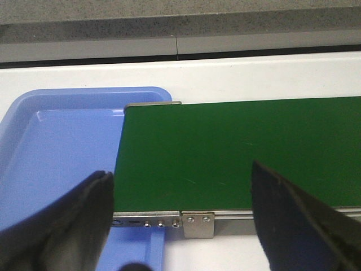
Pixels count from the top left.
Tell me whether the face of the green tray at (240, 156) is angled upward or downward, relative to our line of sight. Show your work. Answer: Normal (right, down, forward): [-0.08, -0.60, -0.80]
Result: Up
